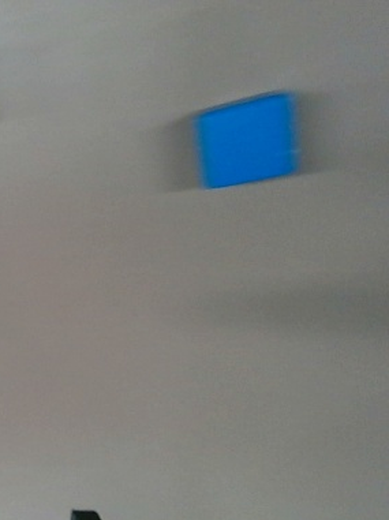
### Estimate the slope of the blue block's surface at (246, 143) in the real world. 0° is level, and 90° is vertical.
1°

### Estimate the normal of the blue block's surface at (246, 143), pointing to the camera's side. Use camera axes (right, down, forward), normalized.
(-0.06, 0.31, -0.95)

